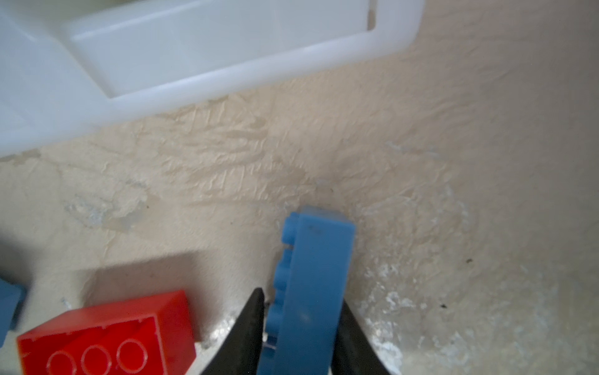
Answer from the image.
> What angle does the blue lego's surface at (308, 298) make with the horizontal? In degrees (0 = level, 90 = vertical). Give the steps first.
Normal (right, down, forward): (-0.01, 0.02, -1.00)
Up: (-0.05, 0.01, -1.00)
Result: 2 deg
